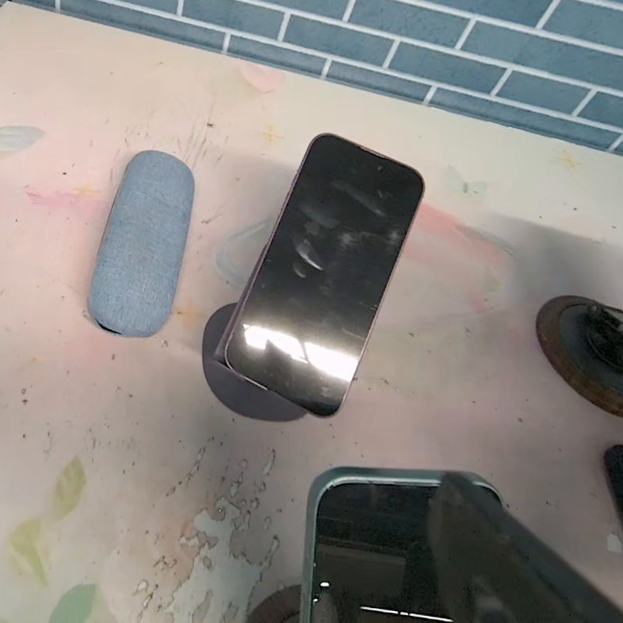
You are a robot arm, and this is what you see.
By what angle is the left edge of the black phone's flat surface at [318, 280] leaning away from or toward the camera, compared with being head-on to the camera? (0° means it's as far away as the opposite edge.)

Toward by 9°

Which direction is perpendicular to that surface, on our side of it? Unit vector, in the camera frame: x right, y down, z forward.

[0.15, -0.01, -0.99]

